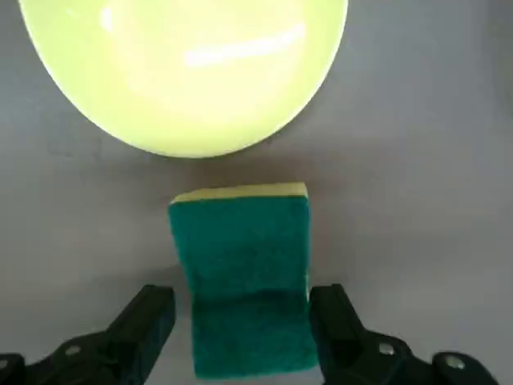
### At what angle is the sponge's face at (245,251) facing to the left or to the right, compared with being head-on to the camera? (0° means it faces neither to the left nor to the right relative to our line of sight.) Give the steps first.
Normal (right, down, forward): x=-0.02, y=0.31, z=-0.95
Result: 3° left.

